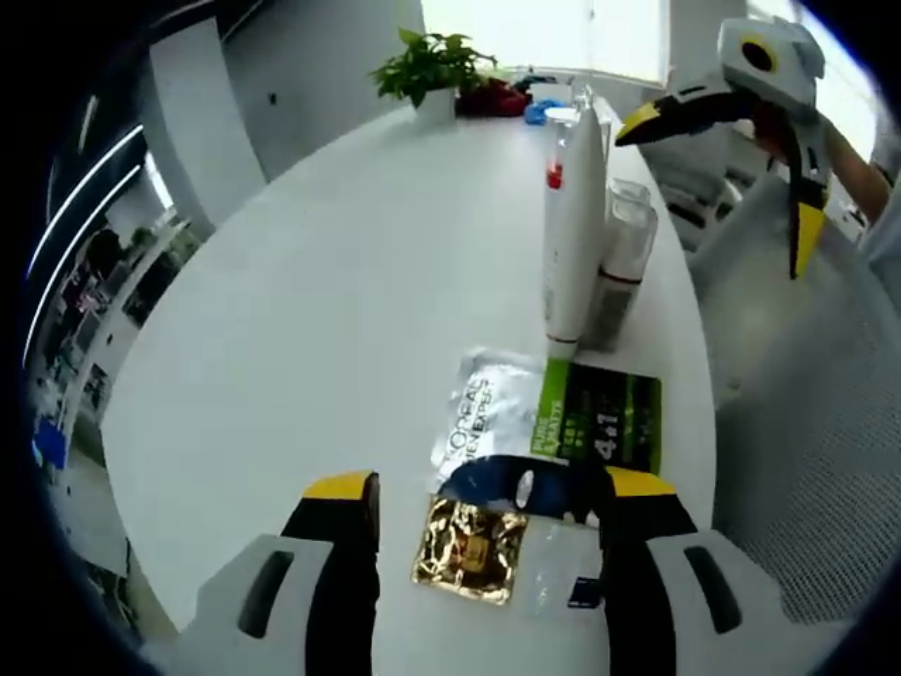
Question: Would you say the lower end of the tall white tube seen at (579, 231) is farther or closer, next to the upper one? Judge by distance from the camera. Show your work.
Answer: Ends: lower (560, 359); upper (586, 105)
Axis, upper to lower (right, down, forward): [0.22, 0.56, 0.80]
Result: farther

